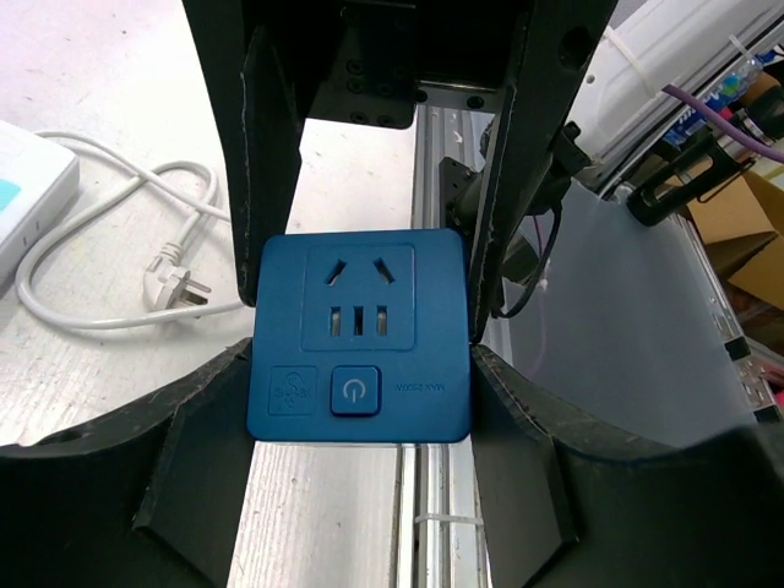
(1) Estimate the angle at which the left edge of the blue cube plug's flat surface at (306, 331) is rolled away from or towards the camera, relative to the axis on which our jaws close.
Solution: 5° away.
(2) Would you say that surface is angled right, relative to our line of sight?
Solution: No.
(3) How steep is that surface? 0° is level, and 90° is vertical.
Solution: 38°.
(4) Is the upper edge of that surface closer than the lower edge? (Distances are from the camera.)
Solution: No.
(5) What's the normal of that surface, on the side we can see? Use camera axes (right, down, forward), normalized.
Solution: [-0.08, -0.34, -0.94]
